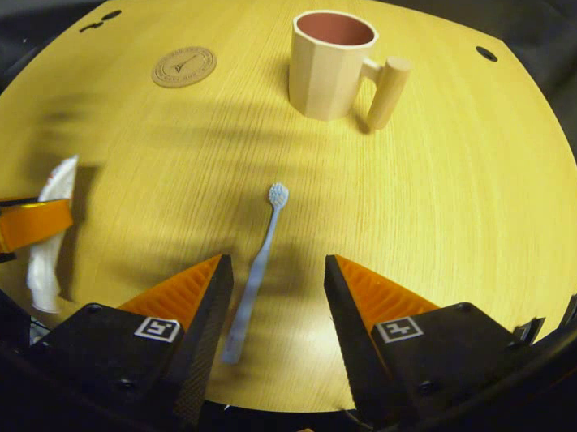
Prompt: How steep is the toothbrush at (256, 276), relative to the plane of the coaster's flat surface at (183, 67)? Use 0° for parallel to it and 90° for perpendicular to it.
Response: 0 deg

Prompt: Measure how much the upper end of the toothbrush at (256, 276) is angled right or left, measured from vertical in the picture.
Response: right by 18 deg

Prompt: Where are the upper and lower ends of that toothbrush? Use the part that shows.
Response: (284, 184) and (226, 364)

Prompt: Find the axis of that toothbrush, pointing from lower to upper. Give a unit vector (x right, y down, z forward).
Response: x=0.23, y=-0.94, z=0.23

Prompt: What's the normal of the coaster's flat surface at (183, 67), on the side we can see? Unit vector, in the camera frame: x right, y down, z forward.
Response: x=0.03, y=-0.23, z=-0.97

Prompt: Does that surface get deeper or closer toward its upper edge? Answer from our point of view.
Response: deeper

